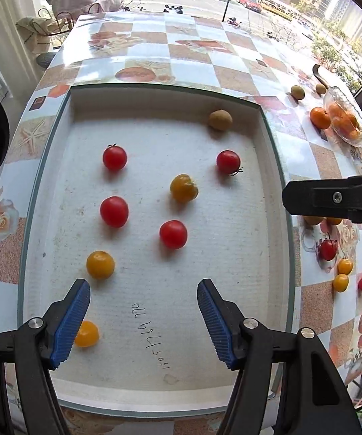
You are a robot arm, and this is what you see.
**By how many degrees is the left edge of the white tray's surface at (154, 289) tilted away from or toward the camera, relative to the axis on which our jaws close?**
0 deg

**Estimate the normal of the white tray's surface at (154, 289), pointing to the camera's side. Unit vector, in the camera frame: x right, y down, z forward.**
[0.19, -0.28, -0.94]

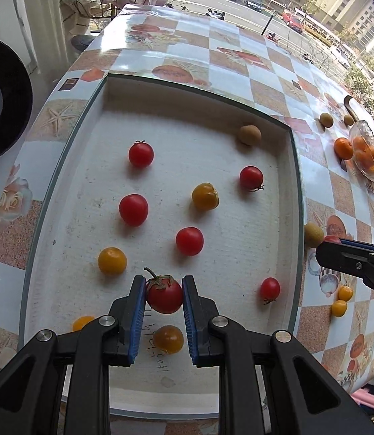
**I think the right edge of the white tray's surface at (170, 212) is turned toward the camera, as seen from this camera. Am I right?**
no

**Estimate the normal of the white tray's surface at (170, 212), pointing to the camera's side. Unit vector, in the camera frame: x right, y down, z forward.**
[0.24, -0.26, -0.93]

